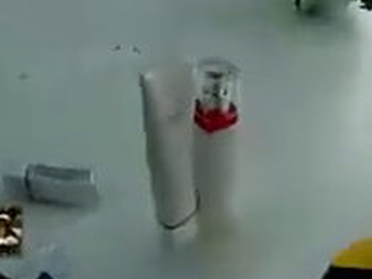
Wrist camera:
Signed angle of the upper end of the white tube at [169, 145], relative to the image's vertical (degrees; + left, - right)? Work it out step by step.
Ends: upper [168, 61]; lower [179, 228]
Result: 4
